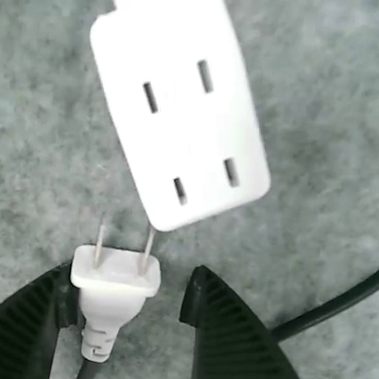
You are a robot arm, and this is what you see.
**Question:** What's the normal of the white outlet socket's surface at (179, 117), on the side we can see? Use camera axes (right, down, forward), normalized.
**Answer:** x=0.23, y=0.28, z=-0.93

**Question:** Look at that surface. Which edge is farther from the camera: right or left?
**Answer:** right

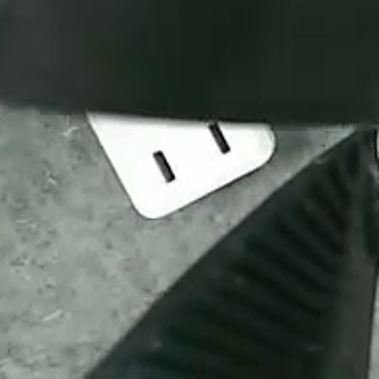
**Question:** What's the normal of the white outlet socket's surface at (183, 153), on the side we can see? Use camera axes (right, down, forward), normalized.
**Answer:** x=-0.07, y=0.21, z=-0.97

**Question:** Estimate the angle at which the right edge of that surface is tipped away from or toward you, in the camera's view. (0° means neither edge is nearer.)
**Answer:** toward by 5°

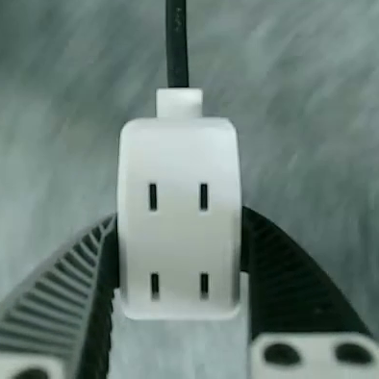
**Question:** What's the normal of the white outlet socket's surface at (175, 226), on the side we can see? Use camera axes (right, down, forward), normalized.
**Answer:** x=-0.05, y=0.21, z=-0.98

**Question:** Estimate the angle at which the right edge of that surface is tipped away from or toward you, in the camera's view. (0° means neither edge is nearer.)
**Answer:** toward by 5°

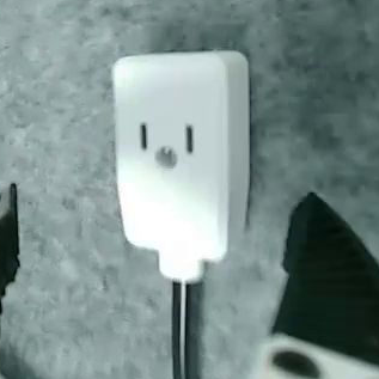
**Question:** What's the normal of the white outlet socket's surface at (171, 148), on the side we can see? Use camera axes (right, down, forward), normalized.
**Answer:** x=-0.39, y=0.21, z=-0.90

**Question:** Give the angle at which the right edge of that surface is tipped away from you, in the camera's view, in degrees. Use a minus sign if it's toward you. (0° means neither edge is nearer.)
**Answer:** -25

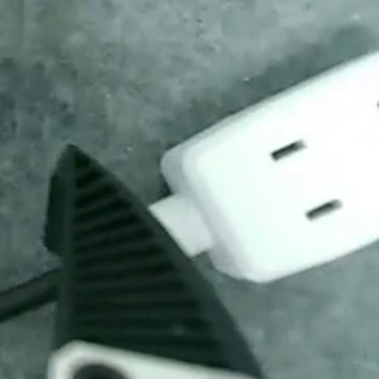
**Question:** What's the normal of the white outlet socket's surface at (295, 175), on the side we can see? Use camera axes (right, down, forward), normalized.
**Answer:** x=0.24, y=-0.03, z=-0.97

